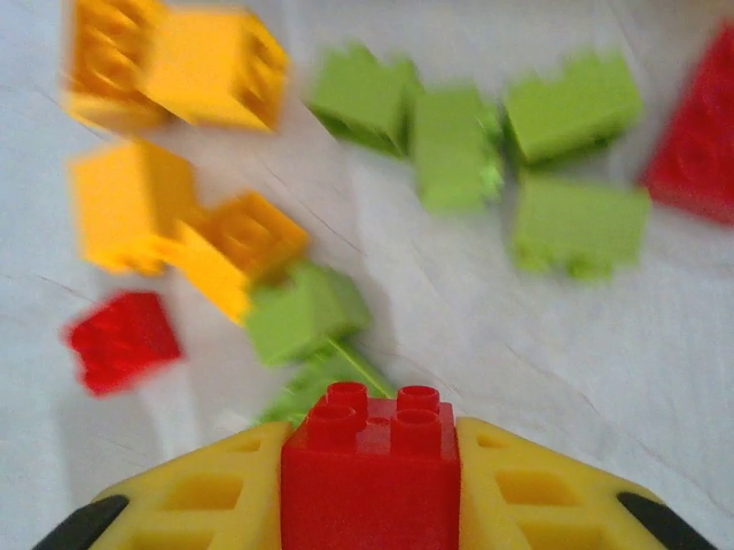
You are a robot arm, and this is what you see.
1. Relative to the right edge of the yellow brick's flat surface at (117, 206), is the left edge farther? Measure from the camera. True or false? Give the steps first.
Normal (right, down, forward): [-0.26, -0.08, -0.96]
Result: True
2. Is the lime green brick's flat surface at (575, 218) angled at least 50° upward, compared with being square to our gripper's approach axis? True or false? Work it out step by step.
Normal (right, down, forward): [-0.24, -0.05, -0.97]
Fingers: [-0.01, -0.44, 0.90]
Result: False
